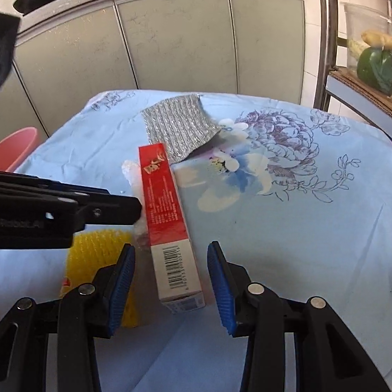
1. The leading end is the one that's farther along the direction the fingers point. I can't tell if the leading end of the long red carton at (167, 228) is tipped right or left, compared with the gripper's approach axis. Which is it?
Left.
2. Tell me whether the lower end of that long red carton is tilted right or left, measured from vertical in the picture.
Right.
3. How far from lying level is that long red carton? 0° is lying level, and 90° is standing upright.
1 deg.
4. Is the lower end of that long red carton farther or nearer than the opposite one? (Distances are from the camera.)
Nearer.
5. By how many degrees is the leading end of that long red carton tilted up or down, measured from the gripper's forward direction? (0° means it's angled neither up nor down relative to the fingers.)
32 deg up.
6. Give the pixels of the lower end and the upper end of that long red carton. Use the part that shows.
(182, 312) and (152, 143)
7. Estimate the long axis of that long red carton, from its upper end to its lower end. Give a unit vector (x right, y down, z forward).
[0.23, 0.73, -0.65]
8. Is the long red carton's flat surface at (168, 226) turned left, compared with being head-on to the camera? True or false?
True.
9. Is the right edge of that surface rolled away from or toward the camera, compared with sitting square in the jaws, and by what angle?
10 deg toward the camera.
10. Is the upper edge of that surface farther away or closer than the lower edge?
Farther away.
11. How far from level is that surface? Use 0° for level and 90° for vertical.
1 deg.
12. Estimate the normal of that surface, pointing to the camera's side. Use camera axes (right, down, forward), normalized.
[-0.07, -0.65, -0.76]
